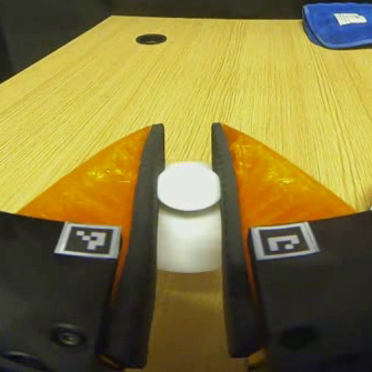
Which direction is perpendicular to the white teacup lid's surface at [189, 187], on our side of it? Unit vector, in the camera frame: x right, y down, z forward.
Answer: x=-0.01, y=-0.64, z=-0.77
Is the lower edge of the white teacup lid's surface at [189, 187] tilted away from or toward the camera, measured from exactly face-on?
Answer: toward the camera
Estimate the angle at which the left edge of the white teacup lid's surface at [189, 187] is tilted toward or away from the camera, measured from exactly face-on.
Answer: 0 degrees
